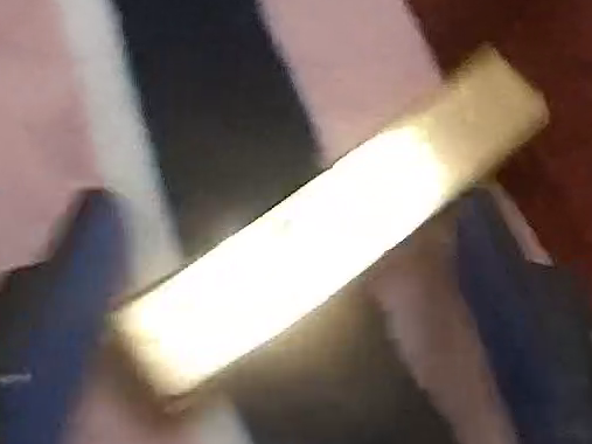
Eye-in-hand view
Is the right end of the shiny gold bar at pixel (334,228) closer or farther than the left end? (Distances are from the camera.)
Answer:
Farther
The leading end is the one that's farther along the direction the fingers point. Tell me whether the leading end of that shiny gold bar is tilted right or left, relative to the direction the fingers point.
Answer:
Right
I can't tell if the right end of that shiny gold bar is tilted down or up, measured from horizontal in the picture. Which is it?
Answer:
Up
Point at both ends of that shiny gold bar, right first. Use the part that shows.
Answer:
(524,76) and (136,367)
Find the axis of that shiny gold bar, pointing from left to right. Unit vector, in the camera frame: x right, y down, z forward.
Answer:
x=0.76, y=-0.55, z=0.33
